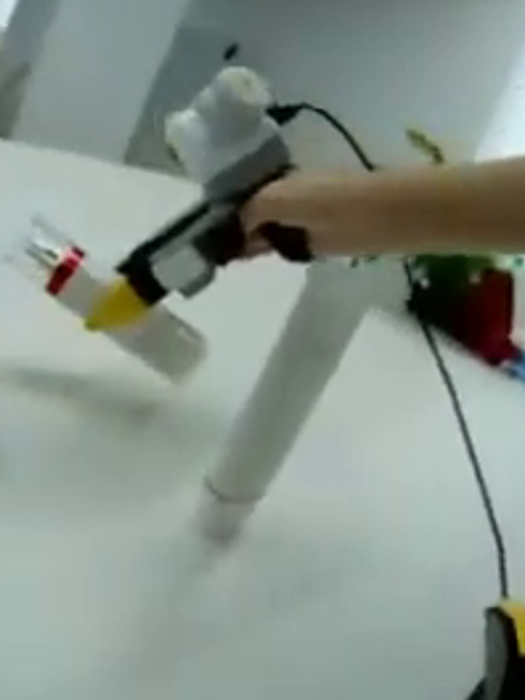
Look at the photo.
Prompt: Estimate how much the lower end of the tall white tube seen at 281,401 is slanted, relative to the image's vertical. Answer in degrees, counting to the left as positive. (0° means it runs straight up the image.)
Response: 29

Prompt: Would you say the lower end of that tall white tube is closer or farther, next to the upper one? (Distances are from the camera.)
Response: farther

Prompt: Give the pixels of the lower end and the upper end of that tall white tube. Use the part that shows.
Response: 206,533 and 350,267

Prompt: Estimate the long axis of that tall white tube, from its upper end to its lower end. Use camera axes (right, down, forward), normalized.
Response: x=-0.42, y=0.84, z=0.34

